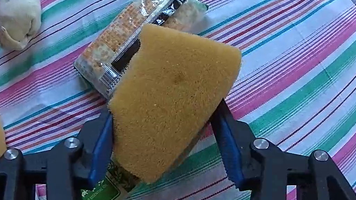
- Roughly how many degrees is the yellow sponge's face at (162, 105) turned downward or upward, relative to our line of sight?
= 6 degrees up
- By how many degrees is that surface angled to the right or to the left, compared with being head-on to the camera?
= 8 degrees left
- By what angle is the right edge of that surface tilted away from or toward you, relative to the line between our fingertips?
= 7 degrees toward
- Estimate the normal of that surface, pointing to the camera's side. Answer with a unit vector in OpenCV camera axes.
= (-0.06, -0.12, -0.99)
